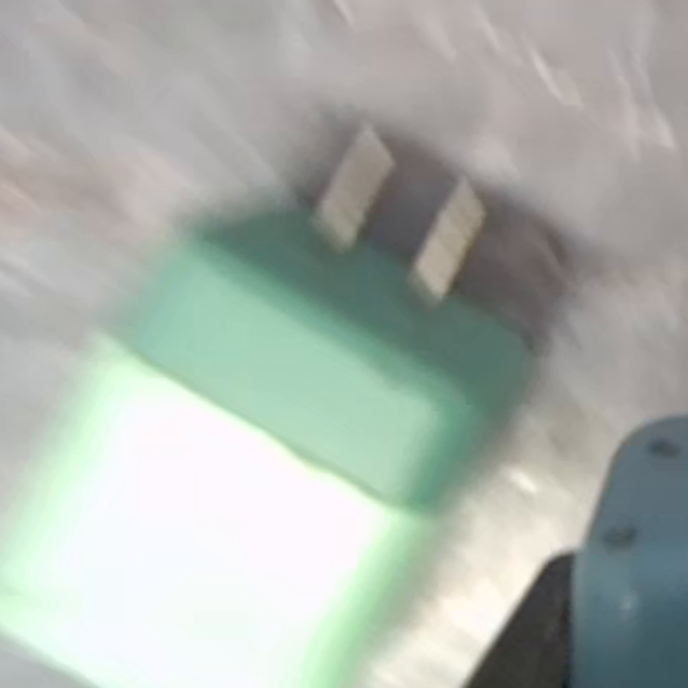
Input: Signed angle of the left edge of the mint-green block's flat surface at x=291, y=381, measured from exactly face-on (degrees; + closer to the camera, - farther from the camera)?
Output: -17
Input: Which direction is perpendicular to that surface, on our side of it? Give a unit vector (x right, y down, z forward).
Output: (-0.25, -0.03, -0.97)
